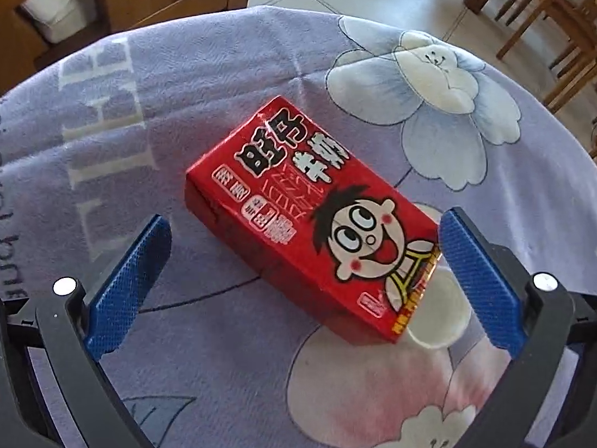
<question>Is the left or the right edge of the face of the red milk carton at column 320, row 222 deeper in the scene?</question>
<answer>right</answer>
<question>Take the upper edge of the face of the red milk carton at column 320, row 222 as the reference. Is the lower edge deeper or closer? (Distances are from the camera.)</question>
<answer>closer</answer>
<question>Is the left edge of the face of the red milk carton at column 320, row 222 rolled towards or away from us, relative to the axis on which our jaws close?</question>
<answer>towards</answer>
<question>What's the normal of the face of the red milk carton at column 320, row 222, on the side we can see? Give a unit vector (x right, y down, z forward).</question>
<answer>(0.27, -0.25, -0.93)</answer>
